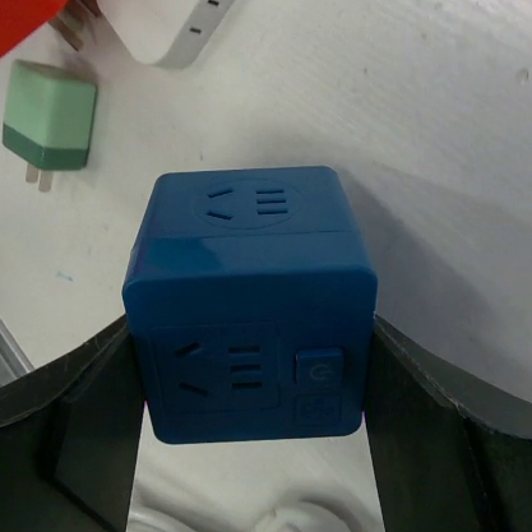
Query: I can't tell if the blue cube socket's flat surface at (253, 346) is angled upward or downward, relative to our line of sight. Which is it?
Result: downward
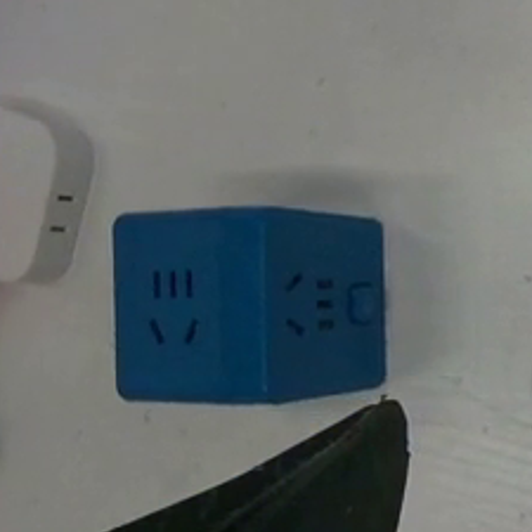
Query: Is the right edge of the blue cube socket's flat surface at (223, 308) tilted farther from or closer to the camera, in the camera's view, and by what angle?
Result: closer to the camera by 42 degrees
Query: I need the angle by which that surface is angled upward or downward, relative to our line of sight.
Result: 0 degrees
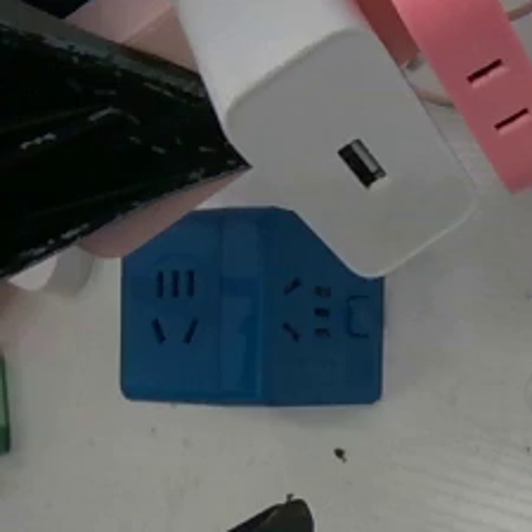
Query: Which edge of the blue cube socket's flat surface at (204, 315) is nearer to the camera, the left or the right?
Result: the right edge
